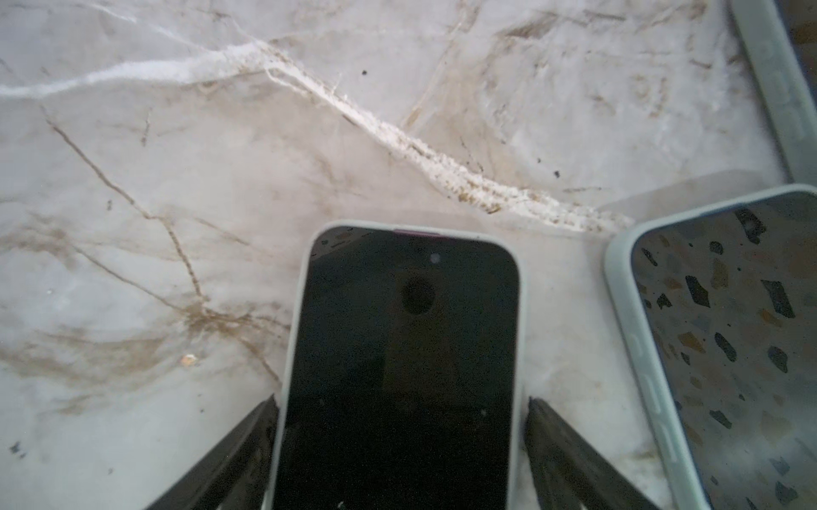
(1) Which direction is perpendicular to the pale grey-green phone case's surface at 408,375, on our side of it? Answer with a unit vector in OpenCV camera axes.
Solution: x=0.01, y=-0.12, z=-0.99
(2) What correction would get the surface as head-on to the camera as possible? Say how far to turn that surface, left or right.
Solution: Turn it left by 1°
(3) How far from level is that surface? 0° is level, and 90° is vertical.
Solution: 1°
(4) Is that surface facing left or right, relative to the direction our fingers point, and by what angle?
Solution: Left by 1°
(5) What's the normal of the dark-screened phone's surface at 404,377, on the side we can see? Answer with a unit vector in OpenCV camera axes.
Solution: x=0.01, y=-0.12, z=-0.99
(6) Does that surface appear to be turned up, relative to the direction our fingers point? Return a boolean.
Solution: True
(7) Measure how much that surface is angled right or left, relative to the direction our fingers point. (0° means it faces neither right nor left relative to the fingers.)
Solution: Left by 1°
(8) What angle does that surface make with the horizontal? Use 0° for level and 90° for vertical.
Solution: 1°
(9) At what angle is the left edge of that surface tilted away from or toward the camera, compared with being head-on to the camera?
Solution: 0°
